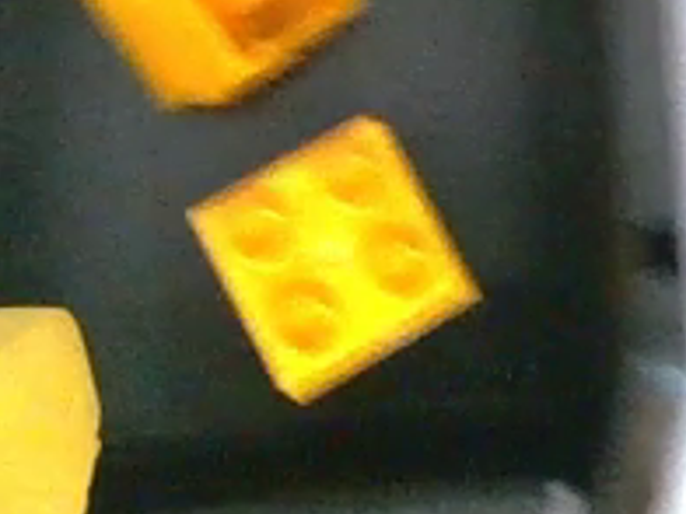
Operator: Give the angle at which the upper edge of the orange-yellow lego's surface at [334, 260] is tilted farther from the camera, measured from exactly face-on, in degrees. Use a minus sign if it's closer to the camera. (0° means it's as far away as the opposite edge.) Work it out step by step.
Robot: Normal (right, down, forward): [-0.02, 0.07, -1.00]
Result: -4
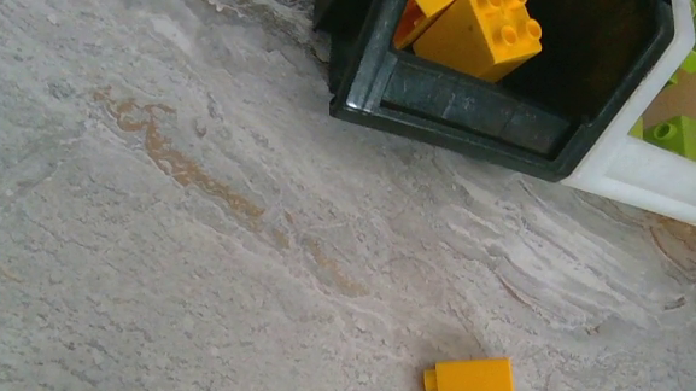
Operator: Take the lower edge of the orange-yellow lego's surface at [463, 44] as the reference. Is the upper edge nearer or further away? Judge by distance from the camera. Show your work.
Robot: Normal (right, down, forward): [-0.78, 0.31, -0.54]
Result: nearer
